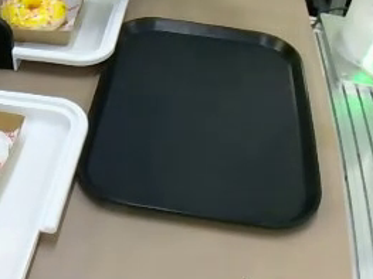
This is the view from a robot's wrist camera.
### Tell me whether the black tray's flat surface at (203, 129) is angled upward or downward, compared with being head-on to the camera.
Up

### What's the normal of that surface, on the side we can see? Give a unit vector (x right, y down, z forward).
[0.13, -0.70, -0.70]

